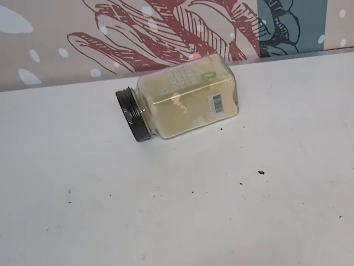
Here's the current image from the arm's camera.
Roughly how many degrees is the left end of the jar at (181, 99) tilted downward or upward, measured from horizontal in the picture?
20 degrees down
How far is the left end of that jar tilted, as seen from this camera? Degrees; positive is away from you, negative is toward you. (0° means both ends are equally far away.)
-7
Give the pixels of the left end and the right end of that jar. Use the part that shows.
(126, 119) and (235, 80)
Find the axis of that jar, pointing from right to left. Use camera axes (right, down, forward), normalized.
x=-0.92, y=0.37, z=-0.07
